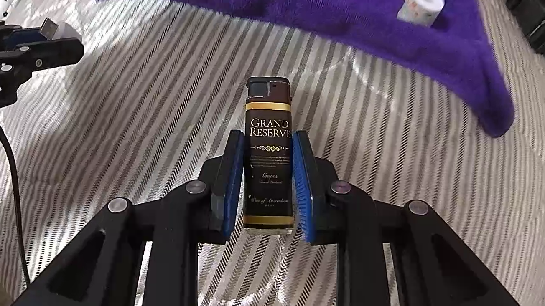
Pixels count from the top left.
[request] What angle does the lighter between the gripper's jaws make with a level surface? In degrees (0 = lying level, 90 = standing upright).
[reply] 2°
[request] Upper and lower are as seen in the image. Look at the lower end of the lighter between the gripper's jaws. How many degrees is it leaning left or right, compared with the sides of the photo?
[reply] Left by 1°
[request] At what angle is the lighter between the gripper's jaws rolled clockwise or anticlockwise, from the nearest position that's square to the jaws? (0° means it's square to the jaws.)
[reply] Clockwise by 1°
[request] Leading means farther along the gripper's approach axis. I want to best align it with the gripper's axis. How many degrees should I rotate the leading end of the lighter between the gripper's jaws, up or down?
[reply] Turn it down by 48°
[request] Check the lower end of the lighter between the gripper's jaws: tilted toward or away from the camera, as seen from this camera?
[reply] Toward
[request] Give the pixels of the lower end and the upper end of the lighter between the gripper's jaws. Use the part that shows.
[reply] [268, 233] and [270, 76]
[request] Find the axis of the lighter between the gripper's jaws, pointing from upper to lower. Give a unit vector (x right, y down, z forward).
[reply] x=-0.01, y=0.99, z=-0.17
